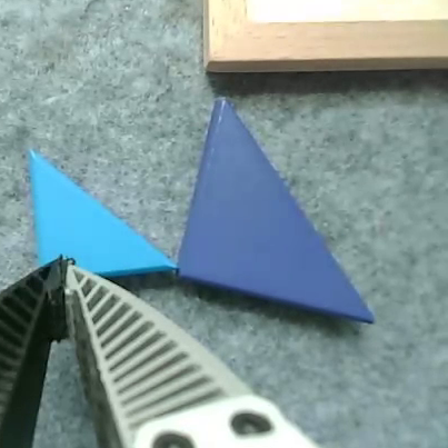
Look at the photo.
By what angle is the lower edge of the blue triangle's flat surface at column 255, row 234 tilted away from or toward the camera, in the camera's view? Toward by 1°.
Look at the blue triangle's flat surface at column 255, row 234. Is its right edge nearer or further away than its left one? Further away.
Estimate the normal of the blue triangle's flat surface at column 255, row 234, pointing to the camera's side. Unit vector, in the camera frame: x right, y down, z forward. [0.16, -0.03, -0.99]
